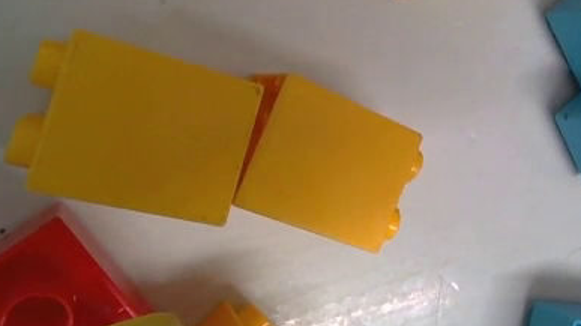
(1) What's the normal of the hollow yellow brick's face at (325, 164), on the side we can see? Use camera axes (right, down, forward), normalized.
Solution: (0.31, 0.13, -0.94)
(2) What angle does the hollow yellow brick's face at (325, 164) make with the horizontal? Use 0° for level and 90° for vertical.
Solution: 0 degrees
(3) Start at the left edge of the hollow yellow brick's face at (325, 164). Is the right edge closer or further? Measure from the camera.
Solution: further
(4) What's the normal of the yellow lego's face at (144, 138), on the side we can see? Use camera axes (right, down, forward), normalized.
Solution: (0.30, 0.13, -0.94)
